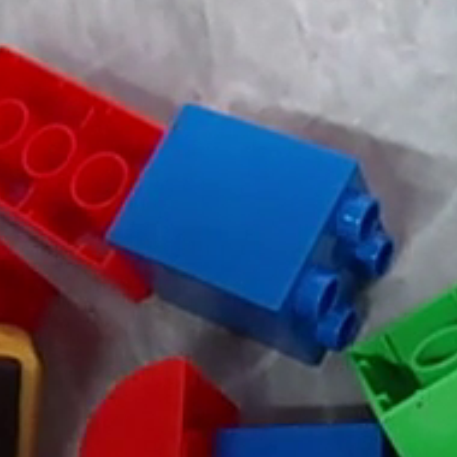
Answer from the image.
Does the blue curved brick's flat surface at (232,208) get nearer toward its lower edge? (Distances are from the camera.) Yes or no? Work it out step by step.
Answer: Normal (right, down, forward): (-0.31, -0.43, -0.85)
Result: yes
